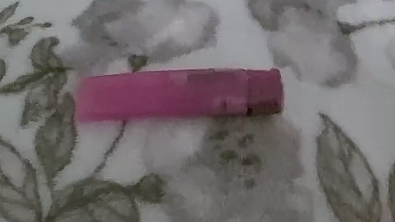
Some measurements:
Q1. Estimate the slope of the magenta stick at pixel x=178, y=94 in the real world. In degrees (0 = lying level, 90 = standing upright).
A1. 1 deg

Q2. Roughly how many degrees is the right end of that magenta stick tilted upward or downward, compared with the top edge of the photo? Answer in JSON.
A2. {"direction": "up", "degrees": 2}

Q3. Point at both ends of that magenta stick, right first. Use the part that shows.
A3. x=283, y=93 and x=74, y=101

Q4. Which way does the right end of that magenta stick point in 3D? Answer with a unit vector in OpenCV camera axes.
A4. (1.00, -0.03, 0.03)

